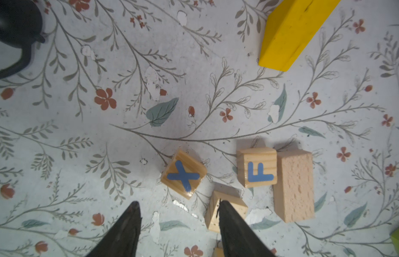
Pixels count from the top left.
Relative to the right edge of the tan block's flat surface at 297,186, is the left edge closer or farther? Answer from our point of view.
closer

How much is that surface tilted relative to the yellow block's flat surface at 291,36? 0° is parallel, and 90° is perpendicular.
44 degrees

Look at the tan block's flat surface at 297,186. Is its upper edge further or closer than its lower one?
closer

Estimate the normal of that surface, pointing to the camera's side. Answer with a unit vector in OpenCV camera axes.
x=0.17, y=0.11, z=-0.98

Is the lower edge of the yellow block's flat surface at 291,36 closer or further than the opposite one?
further

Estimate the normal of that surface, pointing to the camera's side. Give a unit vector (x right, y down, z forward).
x=-0.01, y=0.76, z=-0.65

